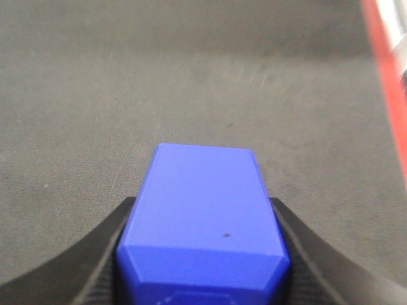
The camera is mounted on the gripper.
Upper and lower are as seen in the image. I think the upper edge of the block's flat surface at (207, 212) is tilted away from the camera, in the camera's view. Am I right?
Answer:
Yes
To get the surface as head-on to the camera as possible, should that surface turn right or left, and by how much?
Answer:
Turn it 8° left
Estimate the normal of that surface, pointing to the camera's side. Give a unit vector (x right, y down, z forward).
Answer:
[0.07, -0.89, -0.45]
